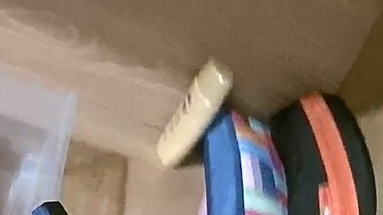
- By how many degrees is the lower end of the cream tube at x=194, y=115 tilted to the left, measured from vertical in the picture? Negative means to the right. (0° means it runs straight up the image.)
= 34
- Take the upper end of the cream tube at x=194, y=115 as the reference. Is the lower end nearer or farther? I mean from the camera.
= farther
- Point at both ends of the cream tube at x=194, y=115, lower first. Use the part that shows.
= x=161, y=162 and x=224, y=66
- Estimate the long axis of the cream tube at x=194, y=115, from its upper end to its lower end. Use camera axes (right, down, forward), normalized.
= x=-0.50, y=0.71, z=0.49
